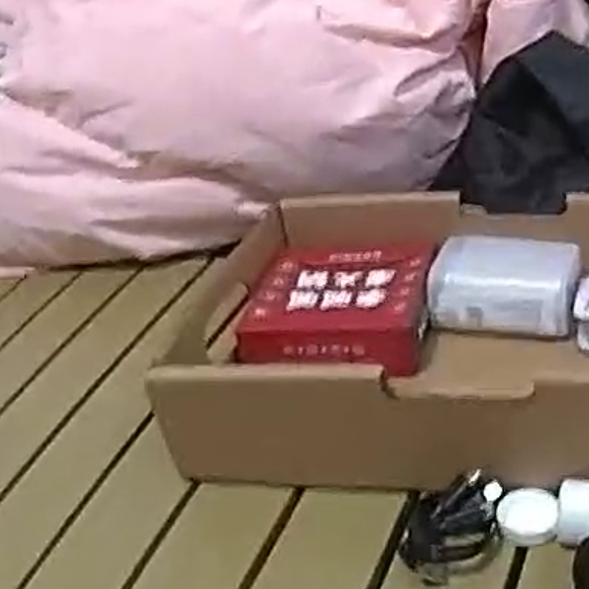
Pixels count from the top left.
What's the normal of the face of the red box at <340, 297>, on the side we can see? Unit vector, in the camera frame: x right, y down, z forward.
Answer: x=-0.19, y=-0.86, z=-0.47
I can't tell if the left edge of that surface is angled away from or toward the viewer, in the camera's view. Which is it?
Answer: Away from the viewer
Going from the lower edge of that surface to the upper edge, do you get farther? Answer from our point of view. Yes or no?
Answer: Yes
